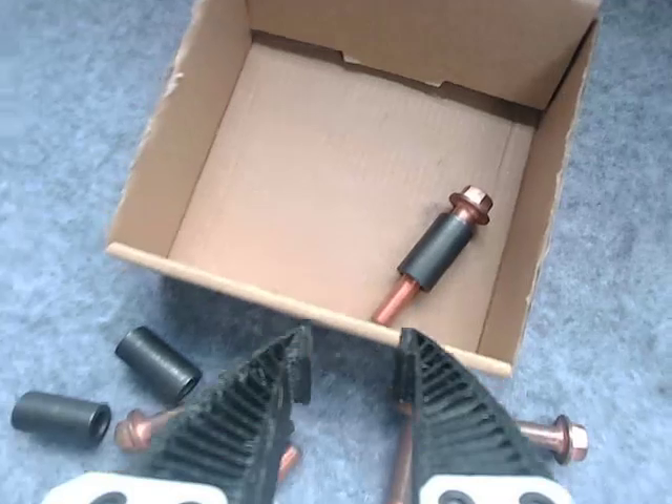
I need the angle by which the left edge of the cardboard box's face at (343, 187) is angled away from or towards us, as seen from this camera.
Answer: 1 degree away from us
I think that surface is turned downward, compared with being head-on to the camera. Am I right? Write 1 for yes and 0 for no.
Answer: 0
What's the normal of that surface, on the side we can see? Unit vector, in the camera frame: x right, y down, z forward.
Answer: x=-0.04, y=-0.19, z=-0.98
